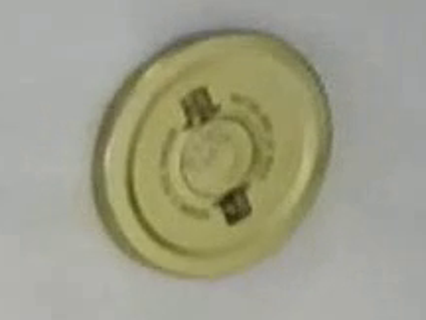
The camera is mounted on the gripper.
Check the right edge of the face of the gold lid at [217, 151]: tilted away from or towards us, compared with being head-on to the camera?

away from us

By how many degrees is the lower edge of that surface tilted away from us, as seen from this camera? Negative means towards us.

5

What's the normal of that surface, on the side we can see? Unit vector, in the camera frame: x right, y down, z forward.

(0.43, 0.09, -0.90)

